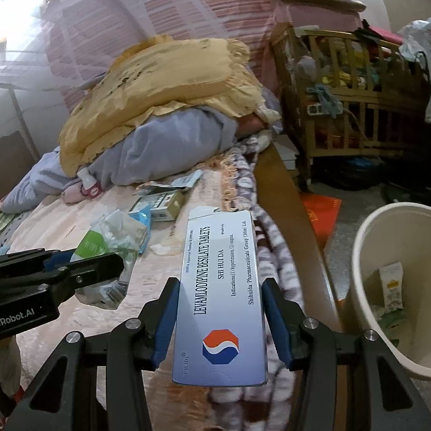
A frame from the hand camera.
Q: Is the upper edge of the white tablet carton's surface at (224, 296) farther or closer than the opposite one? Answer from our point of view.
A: farther
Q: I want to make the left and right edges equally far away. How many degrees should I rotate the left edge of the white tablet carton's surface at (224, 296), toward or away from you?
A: turn it 13 degrees toward me
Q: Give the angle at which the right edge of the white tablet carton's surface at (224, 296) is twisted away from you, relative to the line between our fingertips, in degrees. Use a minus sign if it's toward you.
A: -14
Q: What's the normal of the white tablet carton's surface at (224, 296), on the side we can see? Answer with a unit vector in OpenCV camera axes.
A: [-0.24, -0.70, -0.67]
